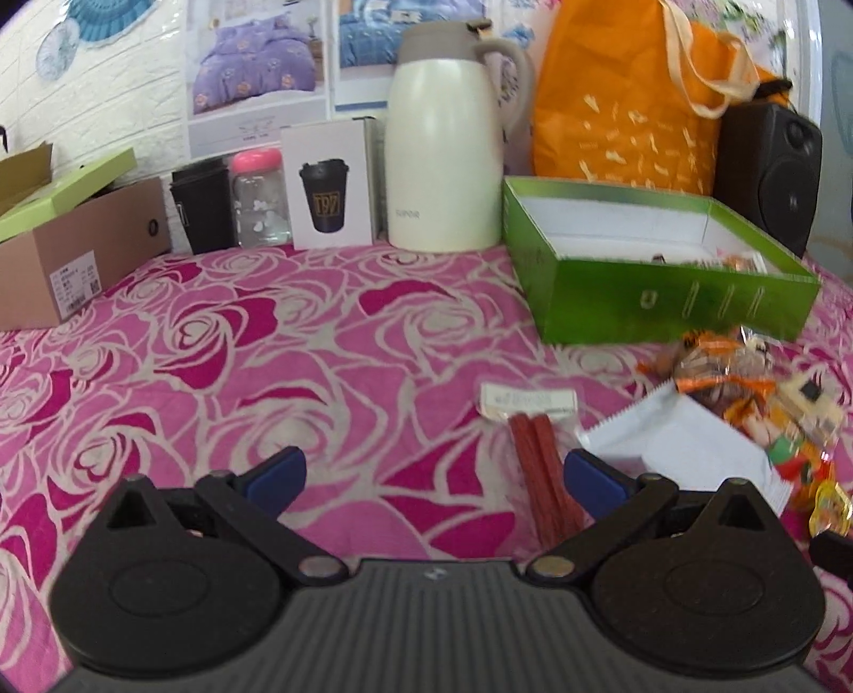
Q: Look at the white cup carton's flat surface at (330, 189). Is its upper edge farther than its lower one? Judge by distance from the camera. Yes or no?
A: No.
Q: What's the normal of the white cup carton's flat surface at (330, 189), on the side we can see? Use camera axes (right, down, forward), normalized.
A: x=0.00, y=0.53, z=-0.85
